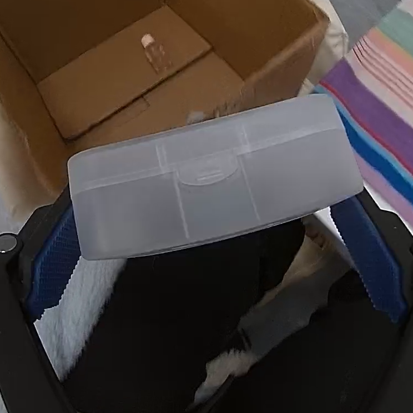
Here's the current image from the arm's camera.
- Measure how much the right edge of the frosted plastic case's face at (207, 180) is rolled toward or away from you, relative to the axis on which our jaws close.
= 2° toward
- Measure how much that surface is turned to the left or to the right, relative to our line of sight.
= 3° left
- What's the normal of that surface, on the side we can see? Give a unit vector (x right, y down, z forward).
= (-0.05, -0.02, -1.00)
